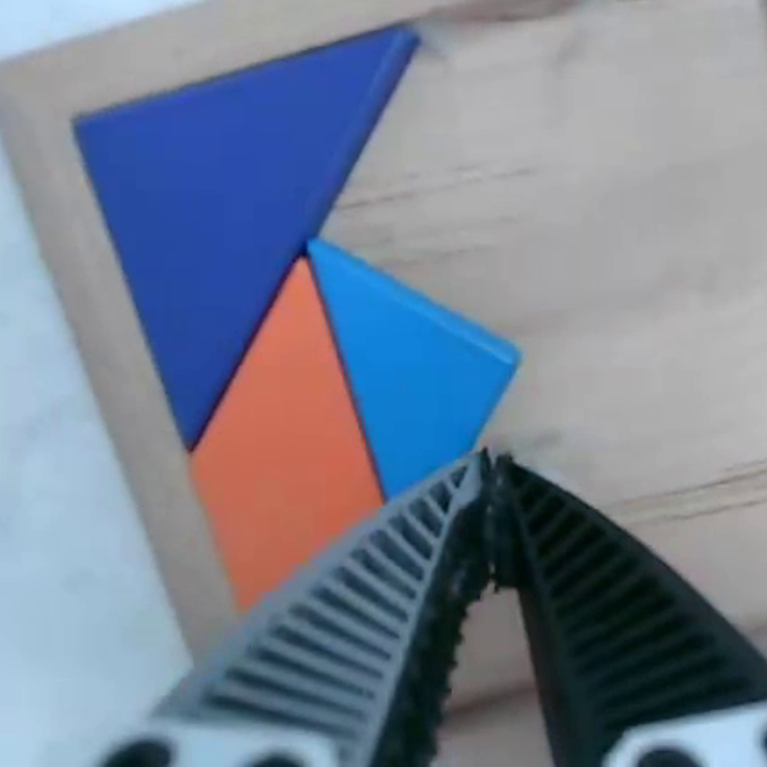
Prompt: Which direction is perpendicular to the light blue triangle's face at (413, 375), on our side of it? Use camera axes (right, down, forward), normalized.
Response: (-0.14, 0.29, -0.95)

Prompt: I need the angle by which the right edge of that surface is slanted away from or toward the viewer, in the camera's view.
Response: 6° toward the viewer

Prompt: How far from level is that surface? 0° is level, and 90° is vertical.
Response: 1°

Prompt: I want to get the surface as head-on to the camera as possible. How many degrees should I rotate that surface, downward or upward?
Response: Turn it 16° upward

